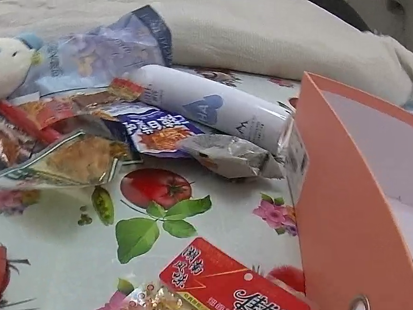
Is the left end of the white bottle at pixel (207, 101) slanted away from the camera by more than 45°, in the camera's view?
no
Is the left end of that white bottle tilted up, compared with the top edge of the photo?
yes
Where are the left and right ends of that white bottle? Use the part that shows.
(127, 75) and (283, 134)
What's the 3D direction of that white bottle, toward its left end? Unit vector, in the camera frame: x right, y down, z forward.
x=-0.87, y=-0.38, z=0.31
